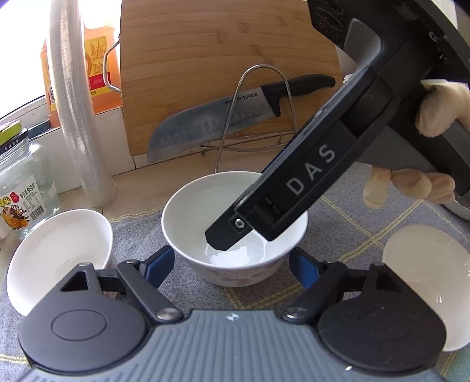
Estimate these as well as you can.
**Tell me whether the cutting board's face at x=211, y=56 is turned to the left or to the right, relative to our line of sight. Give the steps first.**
Normal (right, down, forward): (0.30, 0.18, -0.94)
Result: right

